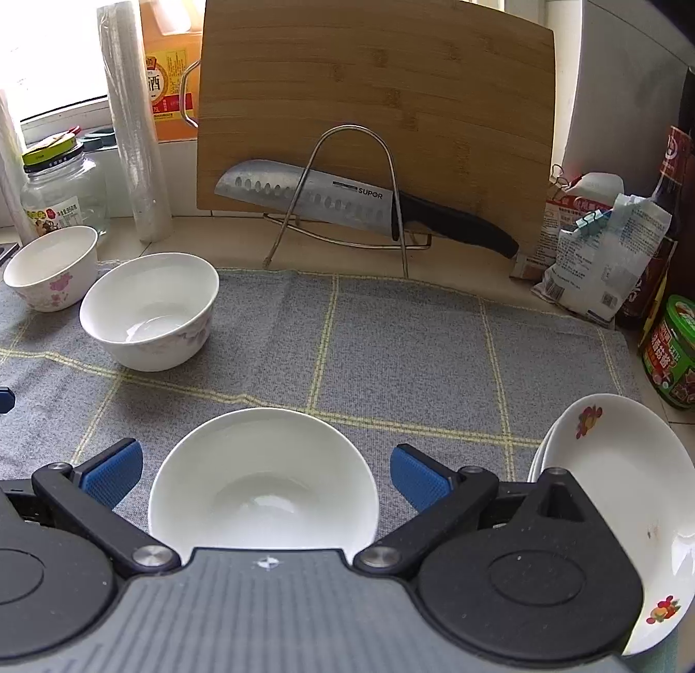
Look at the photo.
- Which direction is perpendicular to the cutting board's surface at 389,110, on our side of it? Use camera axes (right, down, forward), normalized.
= x=-0.05, y=0.41, z=-0.91
